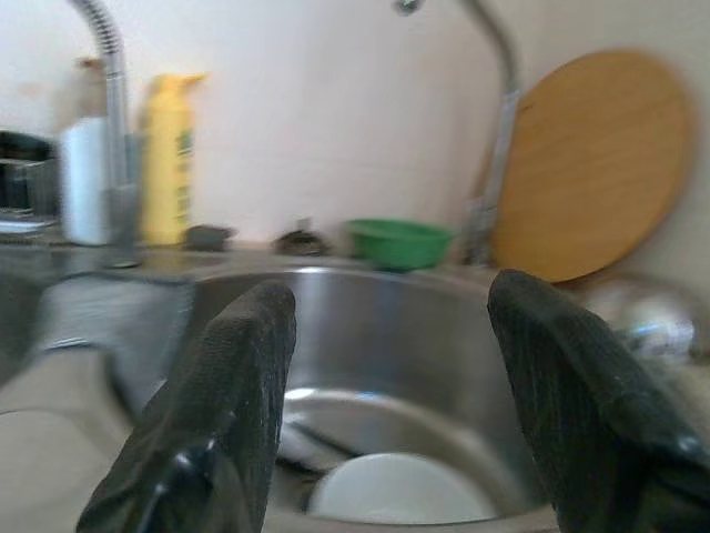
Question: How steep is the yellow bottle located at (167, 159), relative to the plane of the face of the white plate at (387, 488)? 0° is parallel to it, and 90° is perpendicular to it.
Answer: 71 degrees.

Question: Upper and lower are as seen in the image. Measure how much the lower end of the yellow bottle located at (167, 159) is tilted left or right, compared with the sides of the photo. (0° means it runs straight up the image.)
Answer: 1 degree left.

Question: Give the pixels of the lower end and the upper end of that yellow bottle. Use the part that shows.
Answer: (165, 247) and (169, 65)

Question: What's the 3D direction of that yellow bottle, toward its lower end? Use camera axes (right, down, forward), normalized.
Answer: [-0.10, 0.97, 0.21]

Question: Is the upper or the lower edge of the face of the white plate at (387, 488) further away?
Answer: Upper.

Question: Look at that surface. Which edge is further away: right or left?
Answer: Right.

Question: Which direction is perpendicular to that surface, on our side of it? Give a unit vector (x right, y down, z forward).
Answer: [0.08, -0.86, -0.51]

